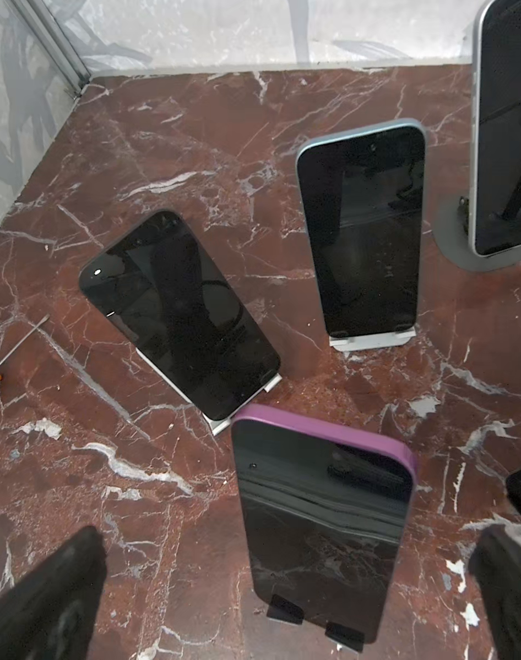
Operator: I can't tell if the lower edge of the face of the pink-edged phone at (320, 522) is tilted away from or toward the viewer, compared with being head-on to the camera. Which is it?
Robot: Away
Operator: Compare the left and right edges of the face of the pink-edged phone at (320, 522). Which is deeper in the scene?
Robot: Left
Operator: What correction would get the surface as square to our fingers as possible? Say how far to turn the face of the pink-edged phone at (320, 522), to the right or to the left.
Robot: Turn it right by 18°
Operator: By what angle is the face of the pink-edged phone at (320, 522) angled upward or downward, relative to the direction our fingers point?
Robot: Down by 7°
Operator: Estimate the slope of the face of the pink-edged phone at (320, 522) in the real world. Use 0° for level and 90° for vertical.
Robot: 56°
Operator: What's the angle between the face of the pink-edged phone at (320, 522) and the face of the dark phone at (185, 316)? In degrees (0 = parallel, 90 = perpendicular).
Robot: 43°
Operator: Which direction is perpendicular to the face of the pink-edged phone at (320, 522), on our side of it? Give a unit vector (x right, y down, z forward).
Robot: [-0.36, 0.52, -0.77]
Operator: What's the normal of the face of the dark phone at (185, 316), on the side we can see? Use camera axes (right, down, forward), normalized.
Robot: [0.36, 0.42, -0.83]
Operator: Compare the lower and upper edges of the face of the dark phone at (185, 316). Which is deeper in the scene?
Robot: Lower
